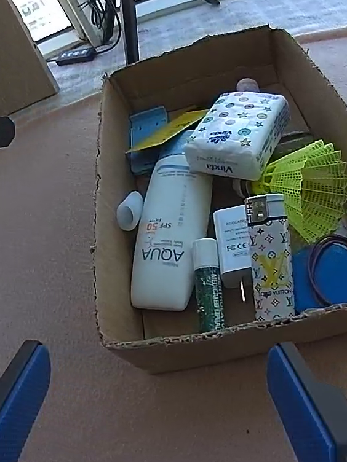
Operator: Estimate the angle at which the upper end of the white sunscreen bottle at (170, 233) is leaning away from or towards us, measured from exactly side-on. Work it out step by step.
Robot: Ends: upper (187, 155); lower (152, 311)
Axis, lower to upper (right, down, forward): (0.20, -0.87, 0.45)
Result: Away by 27 degrees
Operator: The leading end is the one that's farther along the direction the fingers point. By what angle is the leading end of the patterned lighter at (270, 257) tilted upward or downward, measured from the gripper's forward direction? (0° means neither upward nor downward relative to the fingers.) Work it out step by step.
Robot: Ends: upper (263, 194); lower (274, 320)
Axis, lower to upper (right, down, forward): (-0.09, -0.99, 0.08)
Fingers: (-0.04, -0.21, 0.98)
Result: Up by 73 degrees
